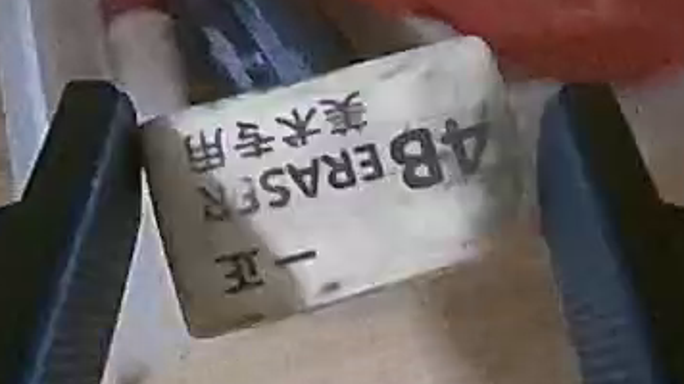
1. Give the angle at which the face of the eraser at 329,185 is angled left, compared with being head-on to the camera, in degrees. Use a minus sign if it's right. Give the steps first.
Normal (right, down, forward): [0.13, 0.03, -0.99]
Result: -7
